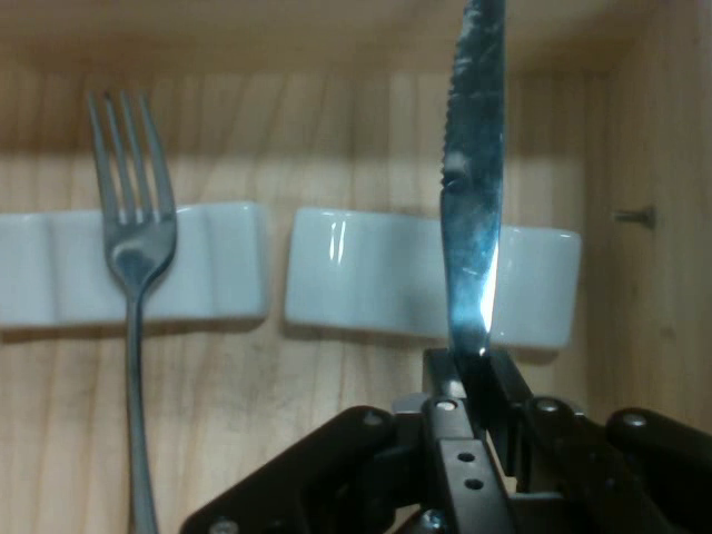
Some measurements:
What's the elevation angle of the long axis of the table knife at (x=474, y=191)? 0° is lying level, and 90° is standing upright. 13°
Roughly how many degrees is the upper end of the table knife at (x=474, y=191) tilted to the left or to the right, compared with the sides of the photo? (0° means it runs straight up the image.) 3° right
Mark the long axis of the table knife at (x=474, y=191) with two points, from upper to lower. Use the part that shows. (x=483, y=0) and (x=466, y=369)
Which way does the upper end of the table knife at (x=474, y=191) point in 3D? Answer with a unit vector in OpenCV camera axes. (0.03, -0.99, -0.10)
